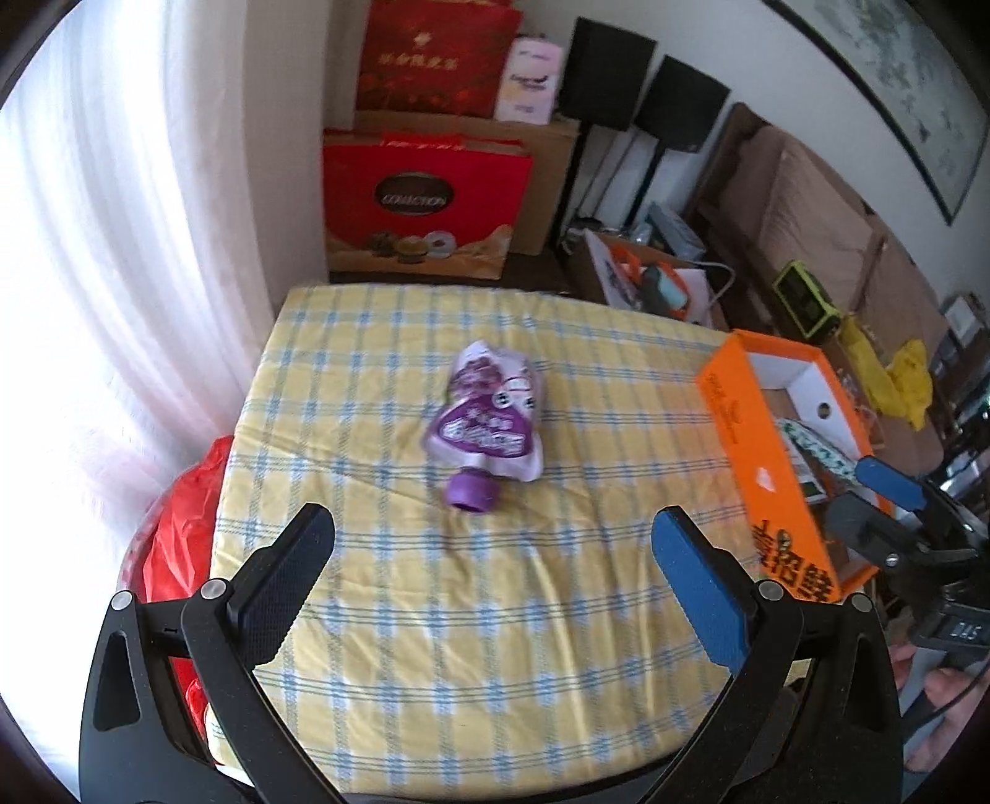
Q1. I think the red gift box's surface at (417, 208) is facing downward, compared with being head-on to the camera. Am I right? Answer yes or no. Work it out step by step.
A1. Normal (right, down, forward): x=0.12, y=0.83, z=-0.54
Result: yes

